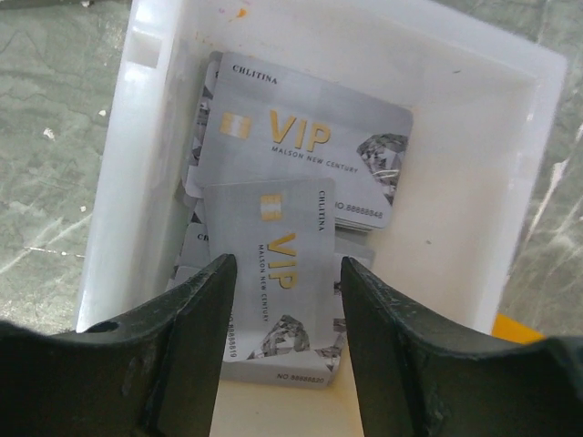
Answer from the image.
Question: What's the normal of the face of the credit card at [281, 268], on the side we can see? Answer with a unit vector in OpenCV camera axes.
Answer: (0.25, 0.22, -0.94)

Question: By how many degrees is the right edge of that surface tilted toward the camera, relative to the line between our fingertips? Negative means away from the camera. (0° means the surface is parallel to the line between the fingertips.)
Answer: -16

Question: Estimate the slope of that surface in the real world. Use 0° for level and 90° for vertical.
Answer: 6°

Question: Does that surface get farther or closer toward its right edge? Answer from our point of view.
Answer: farther

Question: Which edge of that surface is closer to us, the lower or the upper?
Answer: the upper edge

